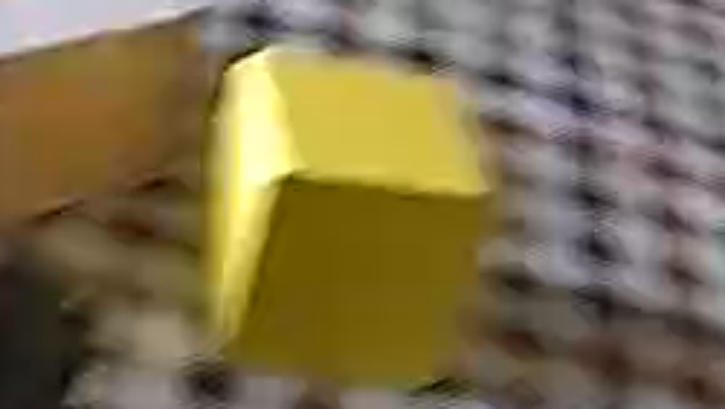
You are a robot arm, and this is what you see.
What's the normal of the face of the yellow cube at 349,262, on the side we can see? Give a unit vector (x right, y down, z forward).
x=0.20, y=0.56, z=-0.80
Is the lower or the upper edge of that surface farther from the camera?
the lower edge
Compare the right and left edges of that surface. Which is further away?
the right edge
